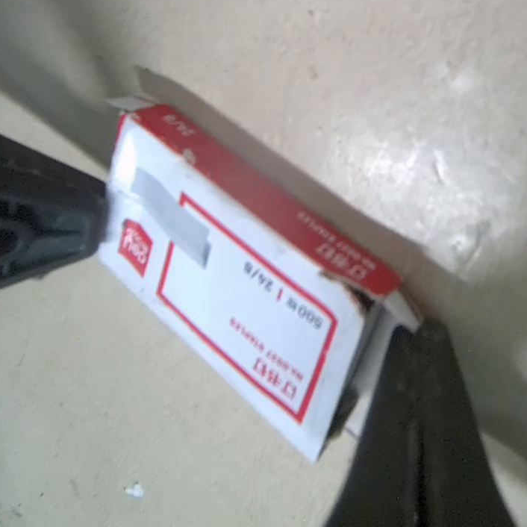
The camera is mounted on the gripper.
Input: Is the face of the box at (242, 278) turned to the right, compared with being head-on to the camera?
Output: Nope
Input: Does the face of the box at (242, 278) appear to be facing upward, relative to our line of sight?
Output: Nope
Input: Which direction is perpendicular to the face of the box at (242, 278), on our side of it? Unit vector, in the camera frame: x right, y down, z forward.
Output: x=-0.65, y=0.37, z=-0.66
